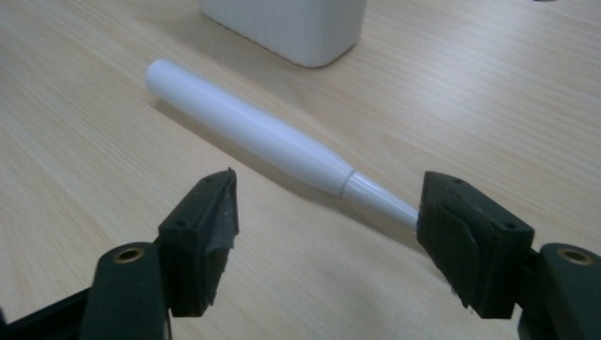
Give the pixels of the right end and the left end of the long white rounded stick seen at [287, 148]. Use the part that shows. [418, 220] and [146, 70]
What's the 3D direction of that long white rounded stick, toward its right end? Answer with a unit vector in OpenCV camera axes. x=0.83, y=0.47, z=-0.28
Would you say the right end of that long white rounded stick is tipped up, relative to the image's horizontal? No.
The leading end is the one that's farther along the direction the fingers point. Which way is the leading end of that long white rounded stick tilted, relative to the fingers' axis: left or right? Left.
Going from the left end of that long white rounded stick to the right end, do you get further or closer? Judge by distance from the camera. Closer.
